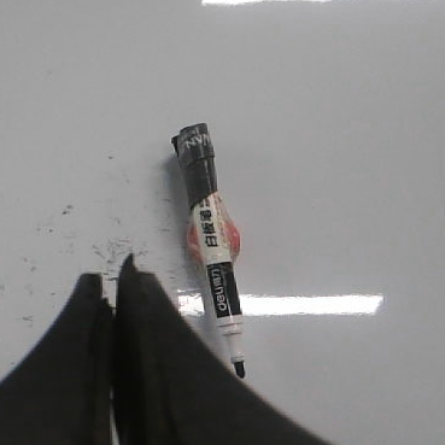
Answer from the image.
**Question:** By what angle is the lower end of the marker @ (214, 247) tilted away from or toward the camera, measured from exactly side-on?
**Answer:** 5° toward the camera.

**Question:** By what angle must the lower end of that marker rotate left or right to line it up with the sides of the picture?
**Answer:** Turn it 11° left.

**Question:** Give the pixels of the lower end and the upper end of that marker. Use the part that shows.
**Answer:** (240, 378) and (190, 125)

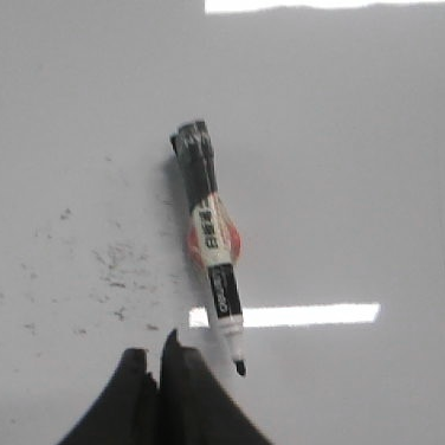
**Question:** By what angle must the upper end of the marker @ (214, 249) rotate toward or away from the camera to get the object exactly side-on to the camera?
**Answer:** Turn it 7° toward the camera.

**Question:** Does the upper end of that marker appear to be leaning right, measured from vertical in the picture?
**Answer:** Nope.

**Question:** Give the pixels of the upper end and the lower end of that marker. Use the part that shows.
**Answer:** (187, 123) and (241, 376)

